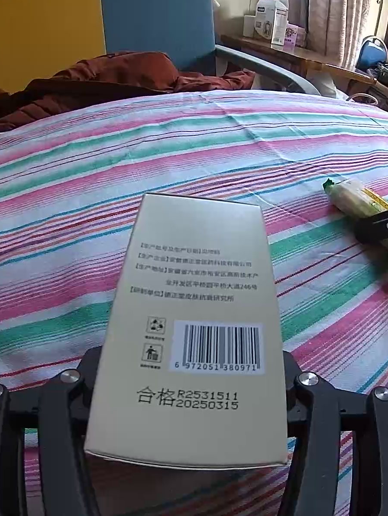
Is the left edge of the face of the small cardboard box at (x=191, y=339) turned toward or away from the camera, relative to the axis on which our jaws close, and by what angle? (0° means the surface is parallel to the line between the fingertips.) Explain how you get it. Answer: Normal (right, down, forward): [0.08, -0.61, -0.79]
Line between the fingertips: [1.00, 0.01, 0.04]
Result: 3° toward the camera
